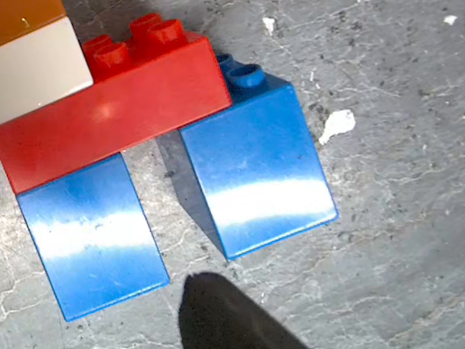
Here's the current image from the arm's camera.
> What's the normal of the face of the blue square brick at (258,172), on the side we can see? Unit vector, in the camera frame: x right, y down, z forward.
(0.39, 0.34, -0.86)
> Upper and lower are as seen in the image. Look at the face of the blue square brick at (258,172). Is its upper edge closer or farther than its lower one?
closer
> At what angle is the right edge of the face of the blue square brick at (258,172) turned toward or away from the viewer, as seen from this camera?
27 degrees away from the viewer
